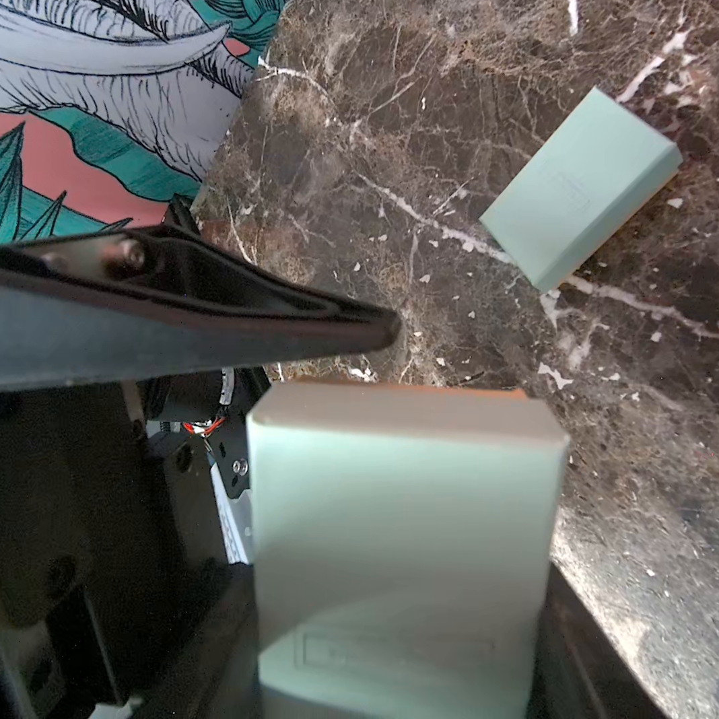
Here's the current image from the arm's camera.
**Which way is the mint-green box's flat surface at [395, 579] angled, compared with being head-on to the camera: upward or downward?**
Down

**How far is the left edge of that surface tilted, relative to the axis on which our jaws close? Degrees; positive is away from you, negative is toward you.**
3

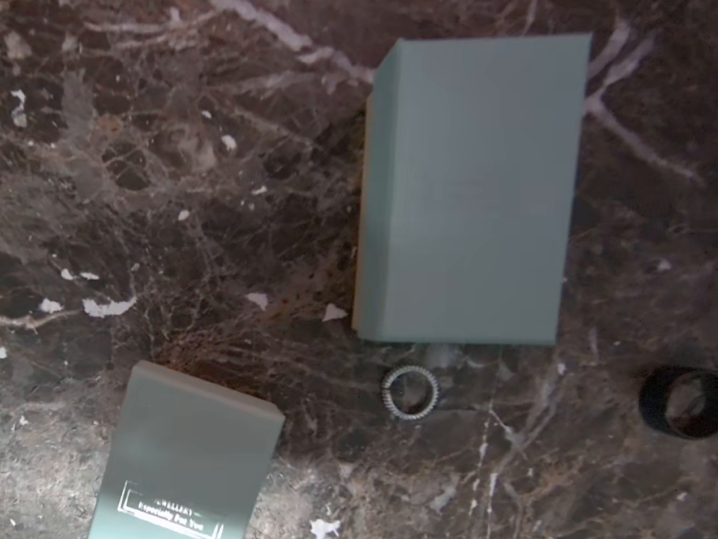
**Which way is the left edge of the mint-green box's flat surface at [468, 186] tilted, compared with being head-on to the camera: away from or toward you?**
Toward

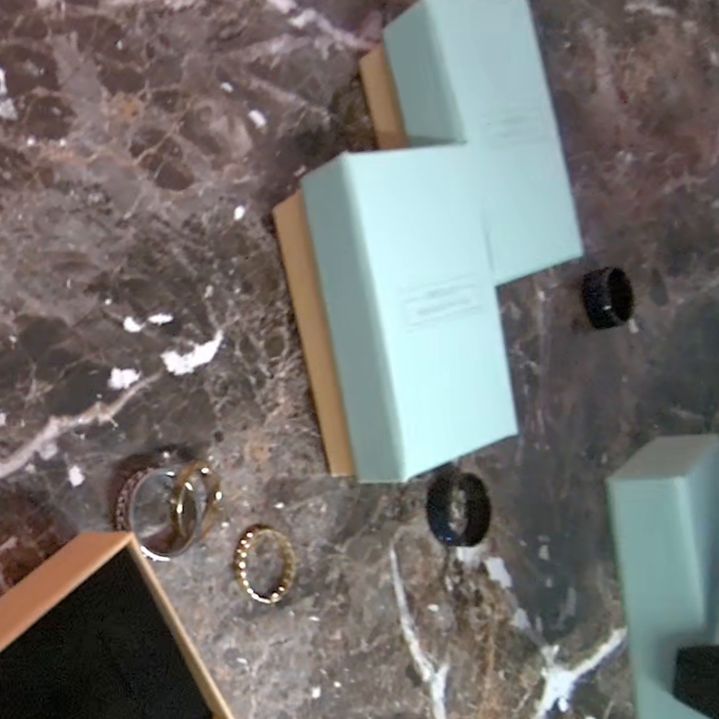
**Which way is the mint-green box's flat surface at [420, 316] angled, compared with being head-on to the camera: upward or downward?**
Up

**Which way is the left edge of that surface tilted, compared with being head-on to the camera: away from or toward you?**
Toward

